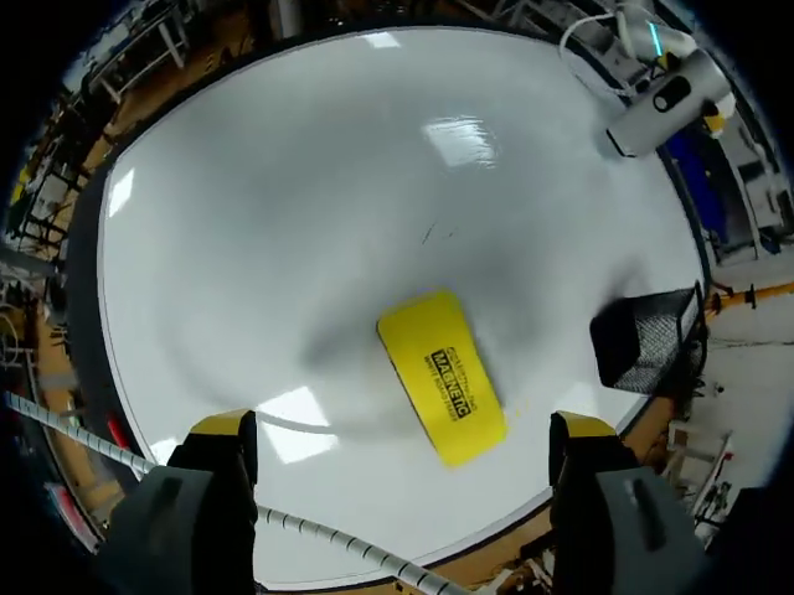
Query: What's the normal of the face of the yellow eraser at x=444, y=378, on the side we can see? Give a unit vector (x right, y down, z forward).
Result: x=0.05, y=-0.13, z=-0.99
